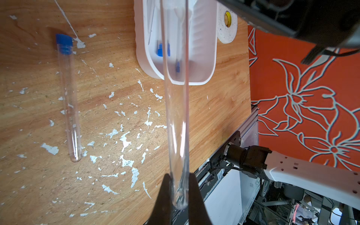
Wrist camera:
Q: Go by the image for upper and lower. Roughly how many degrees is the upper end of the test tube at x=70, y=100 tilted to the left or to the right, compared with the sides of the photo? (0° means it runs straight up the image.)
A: left by 6 degrees
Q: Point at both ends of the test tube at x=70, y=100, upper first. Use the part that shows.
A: x=63, y=34 and x=76, y=161
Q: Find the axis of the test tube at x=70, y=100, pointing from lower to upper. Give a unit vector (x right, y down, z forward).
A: x=0.01, y=-0.99, z=-0.16
